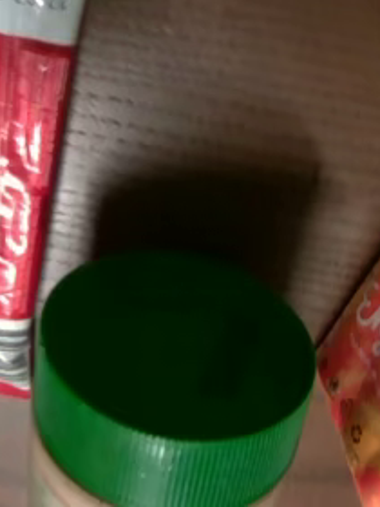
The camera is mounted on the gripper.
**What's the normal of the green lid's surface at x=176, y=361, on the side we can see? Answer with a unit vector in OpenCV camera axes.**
[0.16, -0.82, -0.55]

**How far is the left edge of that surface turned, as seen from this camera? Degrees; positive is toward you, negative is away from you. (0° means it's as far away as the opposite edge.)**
13

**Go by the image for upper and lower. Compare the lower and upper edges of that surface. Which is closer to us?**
lower

